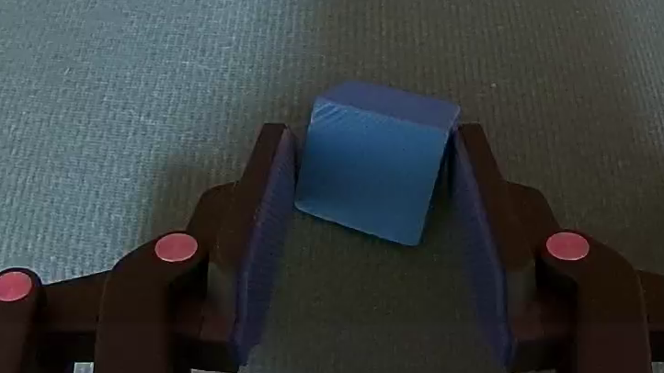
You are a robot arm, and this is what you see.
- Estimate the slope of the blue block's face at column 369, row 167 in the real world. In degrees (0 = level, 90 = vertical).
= 42°
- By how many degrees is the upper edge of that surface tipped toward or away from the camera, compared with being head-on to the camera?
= 16° toward the camera
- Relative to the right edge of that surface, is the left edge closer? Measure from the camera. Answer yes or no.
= no
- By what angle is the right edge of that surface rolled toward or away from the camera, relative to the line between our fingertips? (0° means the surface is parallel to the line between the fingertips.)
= 13° toward the camera
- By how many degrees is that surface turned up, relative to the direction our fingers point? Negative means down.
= 17
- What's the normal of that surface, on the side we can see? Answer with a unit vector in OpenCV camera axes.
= x=-0.29, y=0.30, z=-0.91
